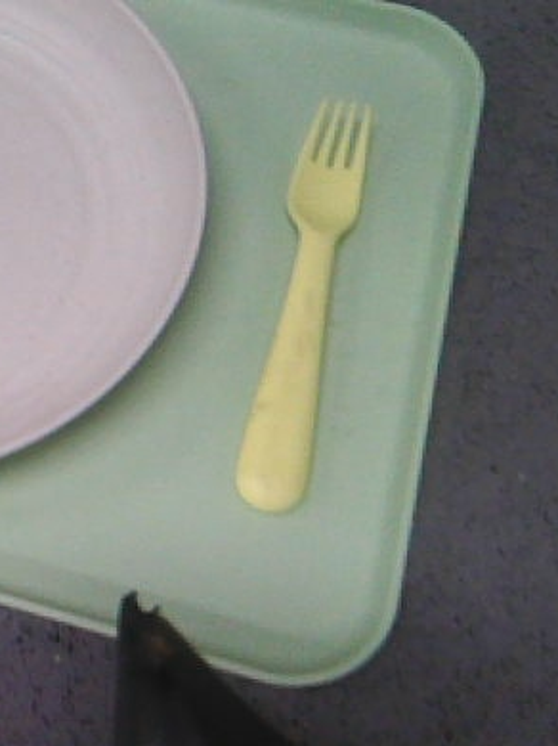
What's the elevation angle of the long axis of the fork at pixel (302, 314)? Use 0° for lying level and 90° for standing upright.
2 degrees
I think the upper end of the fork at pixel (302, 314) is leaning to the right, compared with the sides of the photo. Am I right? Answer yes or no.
yes
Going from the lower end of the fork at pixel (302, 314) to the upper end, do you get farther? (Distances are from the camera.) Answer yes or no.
yes
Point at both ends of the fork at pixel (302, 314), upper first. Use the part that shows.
(342, 101) and (267, 511)
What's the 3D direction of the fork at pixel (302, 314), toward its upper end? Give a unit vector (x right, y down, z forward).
[0.14, -0.87, 0.46]
